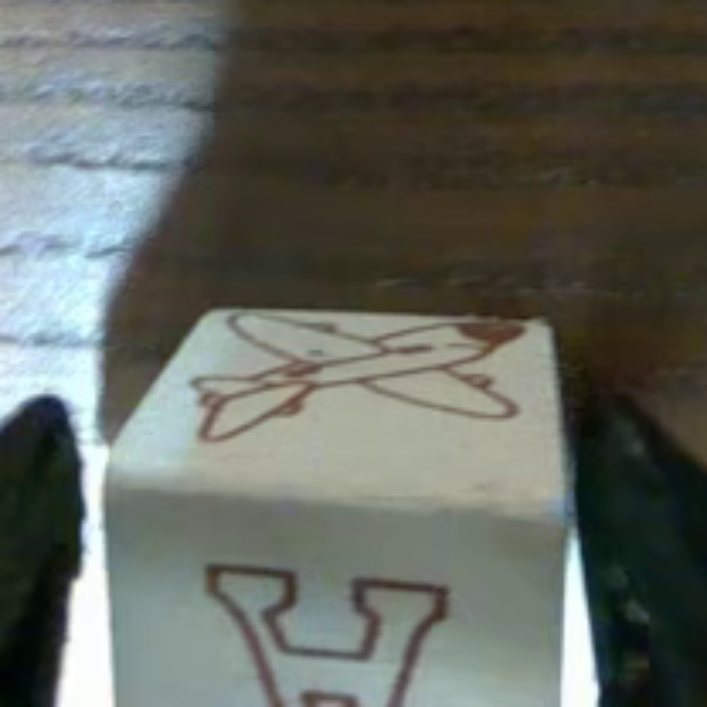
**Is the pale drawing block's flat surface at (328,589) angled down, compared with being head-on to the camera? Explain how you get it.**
Normal (right, down, forward): x=-0.11, y=0.41, z=-0.91
Result: yes

